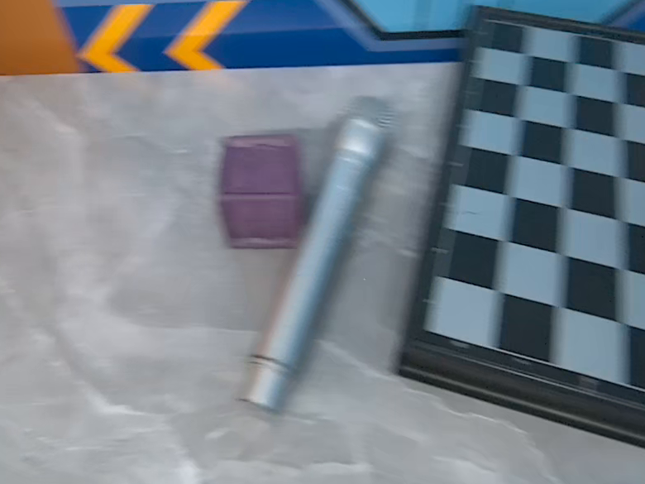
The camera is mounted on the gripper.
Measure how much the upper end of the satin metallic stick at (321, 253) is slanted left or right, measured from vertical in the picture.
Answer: Right by 20°
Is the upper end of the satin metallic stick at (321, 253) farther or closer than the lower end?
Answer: Farther
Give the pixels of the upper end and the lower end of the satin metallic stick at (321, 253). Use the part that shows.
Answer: (378, 99) and (264, 410)
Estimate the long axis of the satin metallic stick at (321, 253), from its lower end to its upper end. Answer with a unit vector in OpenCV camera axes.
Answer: [0.33, -0.82, 0.47]
